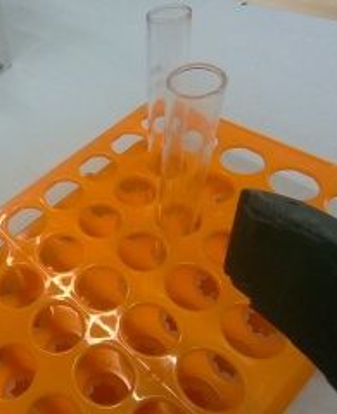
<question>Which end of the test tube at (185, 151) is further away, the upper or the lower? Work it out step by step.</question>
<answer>Ends: upper (199, 62); lower (173, 233)
Axis, lower to upper (right, down, forward): (0.07, -0.58, -0.81)
Result: lower</answer>
